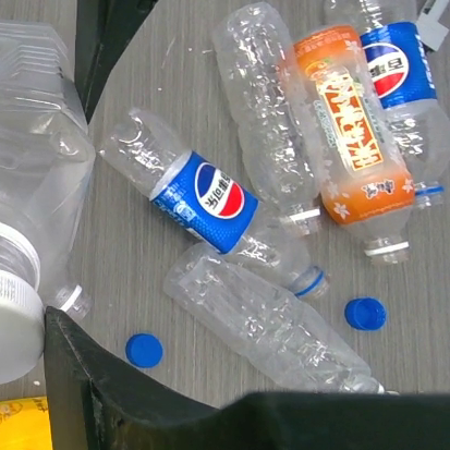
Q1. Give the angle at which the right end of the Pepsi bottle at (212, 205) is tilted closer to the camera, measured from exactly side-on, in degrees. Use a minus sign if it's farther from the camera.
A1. -15

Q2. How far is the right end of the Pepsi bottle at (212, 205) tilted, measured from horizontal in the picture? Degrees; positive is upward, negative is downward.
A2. -38

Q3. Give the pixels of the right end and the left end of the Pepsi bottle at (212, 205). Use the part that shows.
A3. (323, 293) and (114, 128)

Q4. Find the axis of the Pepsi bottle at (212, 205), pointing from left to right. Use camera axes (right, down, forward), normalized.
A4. (0.72, 0.63, 0.29)

